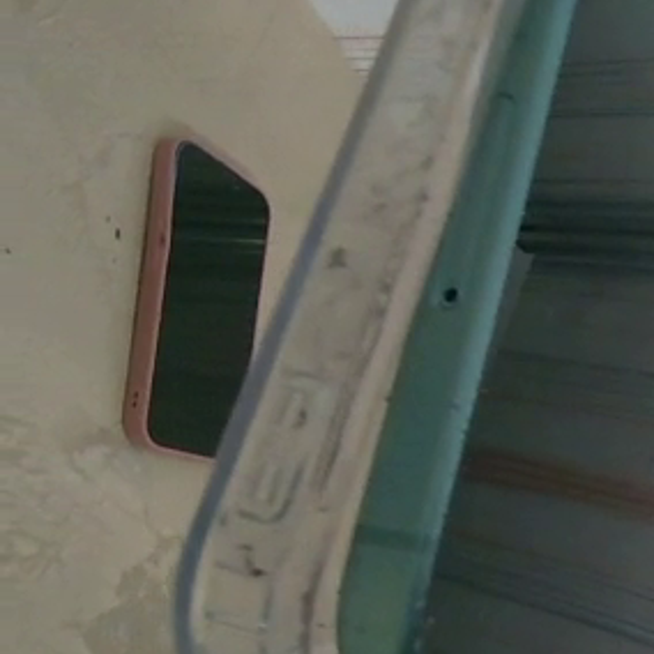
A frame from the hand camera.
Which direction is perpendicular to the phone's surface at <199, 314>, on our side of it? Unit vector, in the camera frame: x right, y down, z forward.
[0.85, -0.01, -0.52]
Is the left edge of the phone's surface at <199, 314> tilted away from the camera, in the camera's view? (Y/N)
N
